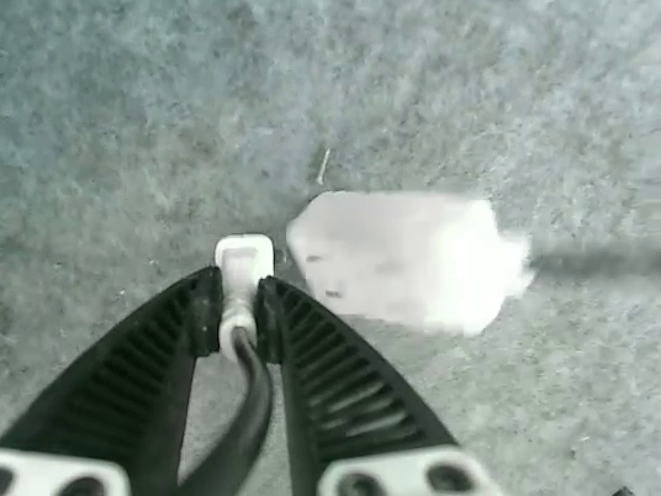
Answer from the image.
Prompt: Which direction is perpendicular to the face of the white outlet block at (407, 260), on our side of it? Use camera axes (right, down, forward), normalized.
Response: (0.22, 0.44, -0.87)

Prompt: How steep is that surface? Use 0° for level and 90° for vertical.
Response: 0°

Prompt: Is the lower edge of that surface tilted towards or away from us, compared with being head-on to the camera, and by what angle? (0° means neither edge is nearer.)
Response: Away by 29°

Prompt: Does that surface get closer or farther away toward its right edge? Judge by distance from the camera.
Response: Farther away

